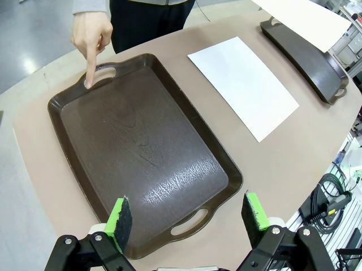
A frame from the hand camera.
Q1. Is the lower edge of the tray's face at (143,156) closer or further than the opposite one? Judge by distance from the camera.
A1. closer

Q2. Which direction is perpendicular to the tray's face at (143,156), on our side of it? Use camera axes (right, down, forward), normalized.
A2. [0.17, -0.35, -0.92]

